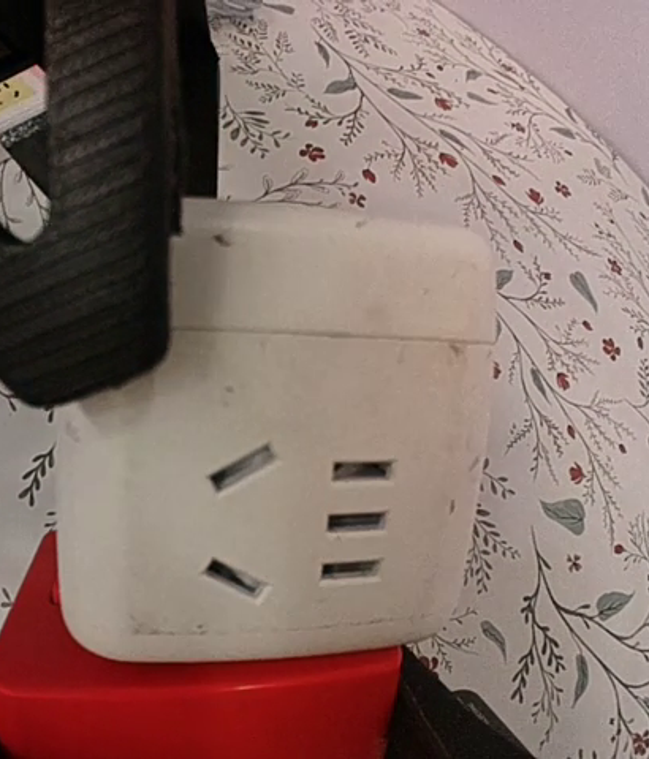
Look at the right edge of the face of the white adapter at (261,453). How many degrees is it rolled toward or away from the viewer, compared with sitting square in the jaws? away from the viewer by 3°
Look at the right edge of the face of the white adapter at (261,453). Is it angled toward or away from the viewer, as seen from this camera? away from the viewer
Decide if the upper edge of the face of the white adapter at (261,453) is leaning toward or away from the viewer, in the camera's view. toward the viewer
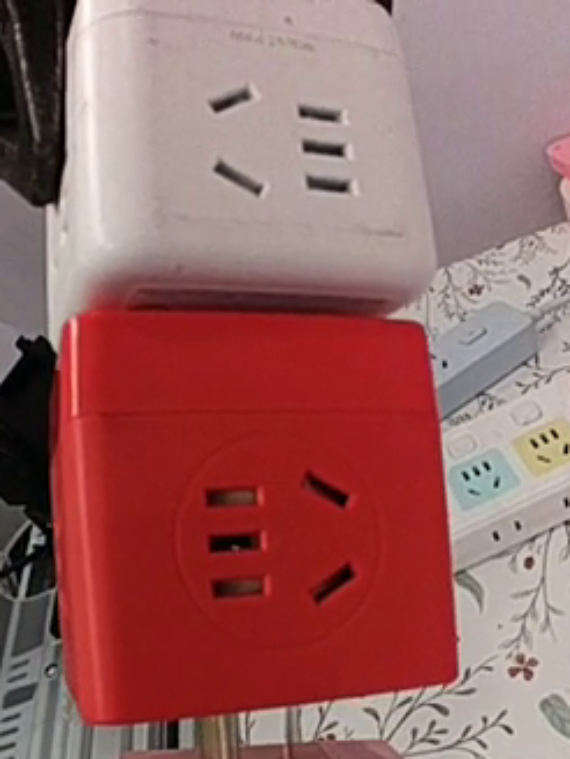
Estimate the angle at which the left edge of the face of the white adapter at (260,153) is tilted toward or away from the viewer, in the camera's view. toward the viewer by 22°
